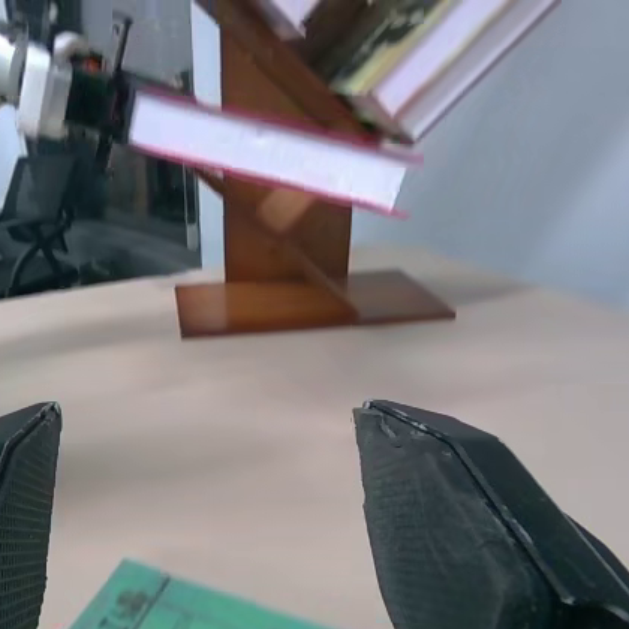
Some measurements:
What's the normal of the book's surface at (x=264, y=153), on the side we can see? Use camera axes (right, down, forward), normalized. [-0.02, 0.18, -0.98]
